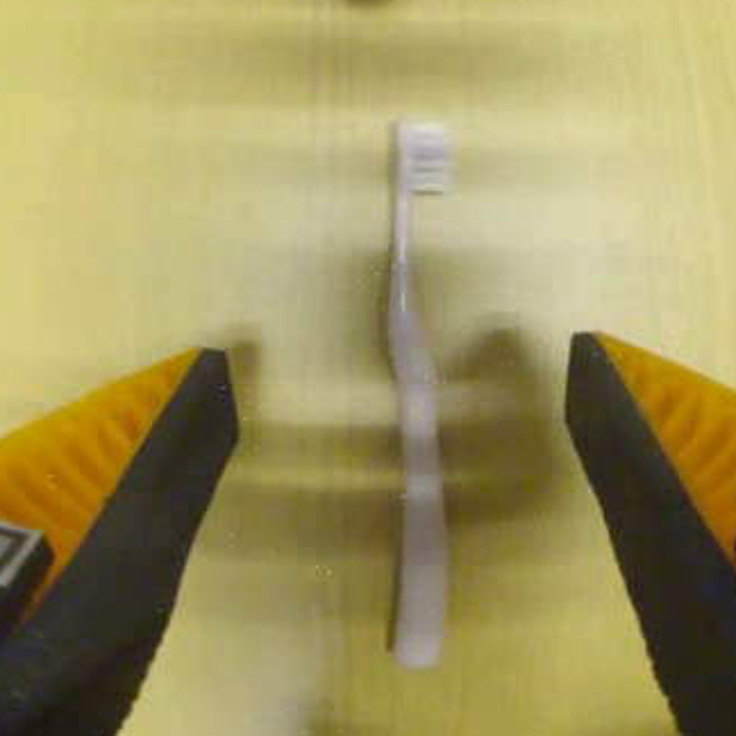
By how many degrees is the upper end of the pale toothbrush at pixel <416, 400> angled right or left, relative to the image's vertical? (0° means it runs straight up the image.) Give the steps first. Ends: upper <399, 121>; lower <428, 668>
Result: left by 3°
